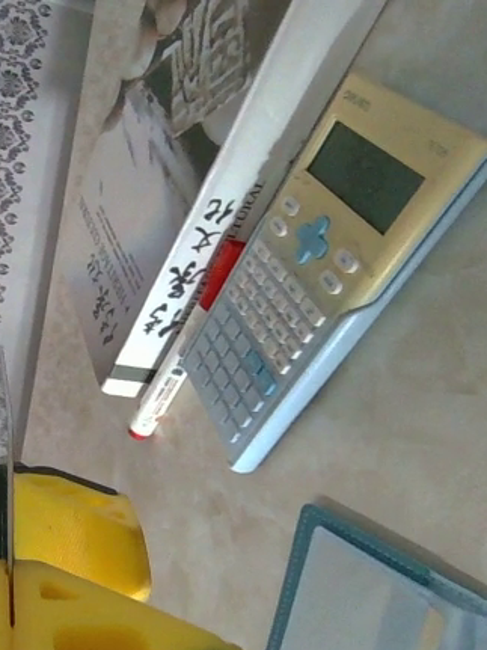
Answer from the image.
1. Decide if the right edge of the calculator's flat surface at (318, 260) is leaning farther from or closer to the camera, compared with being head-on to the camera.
Closer to the camera.
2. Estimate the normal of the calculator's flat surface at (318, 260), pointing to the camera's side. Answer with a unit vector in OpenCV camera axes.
(-0.79, -0.16, -0.59)
